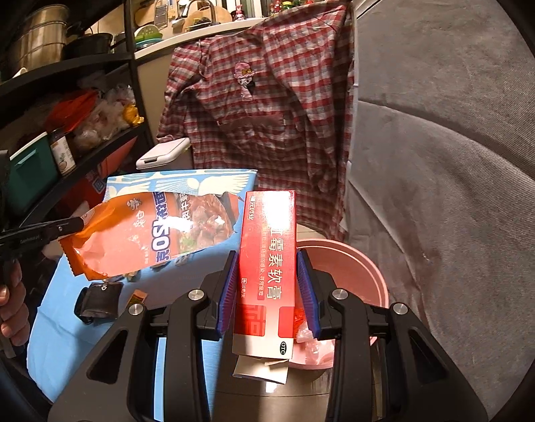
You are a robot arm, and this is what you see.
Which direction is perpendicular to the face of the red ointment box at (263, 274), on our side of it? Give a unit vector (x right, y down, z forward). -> (-0.13, -0.47, -0.87)
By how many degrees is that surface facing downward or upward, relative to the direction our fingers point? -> Up by 44 degrees.
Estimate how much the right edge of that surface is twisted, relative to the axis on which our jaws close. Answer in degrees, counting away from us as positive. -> -8
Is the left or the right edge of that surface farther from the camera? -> Left.
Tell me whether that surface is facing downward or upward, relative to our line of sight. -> Up.
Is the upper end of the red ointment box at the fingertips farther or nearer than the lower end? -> Farther.
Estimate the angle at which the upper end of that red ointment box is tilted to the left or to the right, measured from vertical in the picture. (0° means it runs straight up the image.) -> Right by 3 degrees.
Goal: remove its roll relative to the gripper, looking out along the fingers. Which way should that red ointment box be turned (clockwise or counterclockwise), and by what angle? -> Turn it CCW by 3 degrees.
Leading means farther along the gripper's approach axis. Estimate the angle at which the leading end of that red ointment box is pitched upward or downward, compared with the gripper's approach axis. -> Up by 46 degrees.
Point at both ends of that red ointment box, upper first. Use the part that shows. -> (270, 189) and (263, 360)
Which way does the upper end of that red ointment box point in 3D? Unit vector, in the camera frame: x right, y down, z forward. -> (0.04, -0.88, 0.47)
